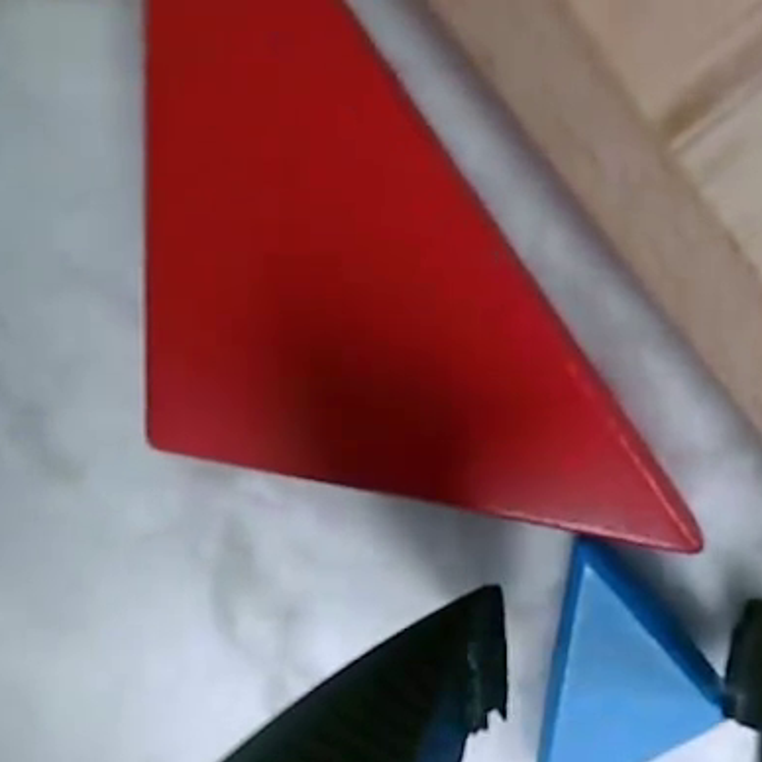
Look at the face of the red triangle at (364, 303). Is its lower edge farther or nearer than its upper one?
Farther.

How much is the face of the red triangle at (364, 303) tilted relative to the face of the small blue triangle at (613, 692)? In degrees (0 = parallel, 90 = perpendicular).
1°.

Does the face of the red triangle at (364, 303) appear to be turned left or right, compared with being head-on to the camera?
Left.

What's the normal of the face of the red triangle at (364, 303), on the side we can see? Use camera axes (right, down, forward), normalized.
x=-0.22, y=0.34, z=-0.91

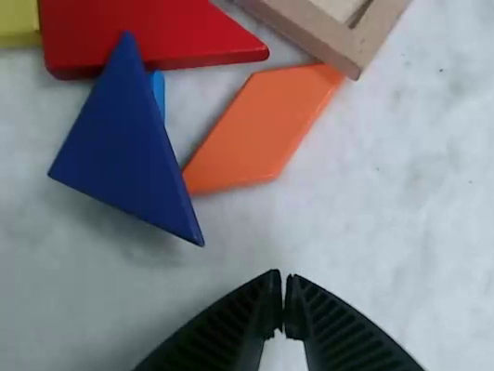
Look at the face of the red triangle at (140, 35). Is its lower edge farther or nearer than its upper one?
Nearer.

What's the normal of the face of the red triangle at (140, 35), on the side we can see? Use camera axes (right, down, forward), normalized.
x=-0.01, y=-0.19, z=-0.98

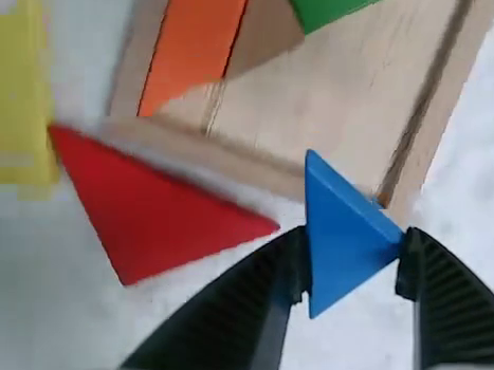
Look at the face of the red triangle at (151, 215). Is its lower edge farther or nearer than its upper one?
Farther.

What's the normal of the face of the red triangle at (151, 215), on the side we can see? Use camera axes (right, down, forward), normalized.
x=-0.16, y=0.29, z=-0.94

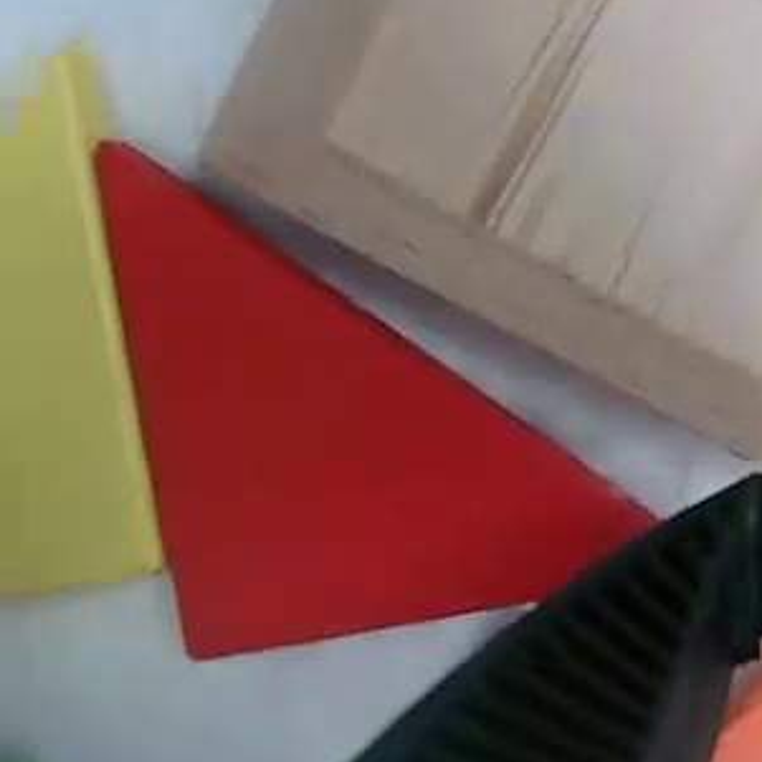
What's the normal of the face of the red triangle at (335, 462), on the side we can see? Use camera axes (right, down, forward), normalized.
x=-0.32, y=0.06, z=-0.95

